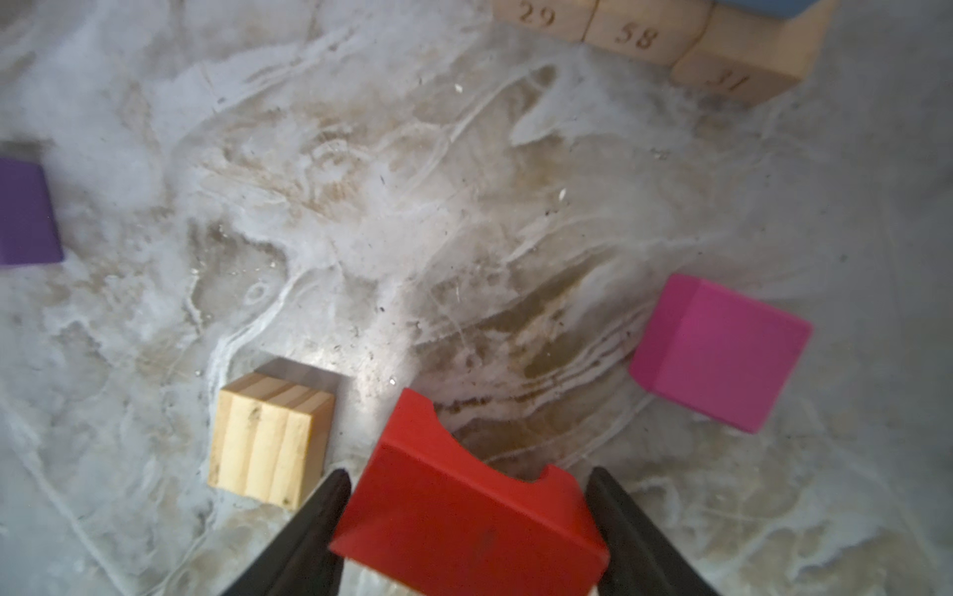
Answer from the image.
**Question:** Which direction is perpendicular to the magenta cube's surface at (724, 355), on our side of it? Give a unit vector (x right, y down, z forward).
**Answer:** x=-0.09, y=0.17, z=-0.98

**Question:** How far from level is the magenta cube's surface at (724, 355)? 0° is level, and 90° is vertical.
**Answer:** 2°.

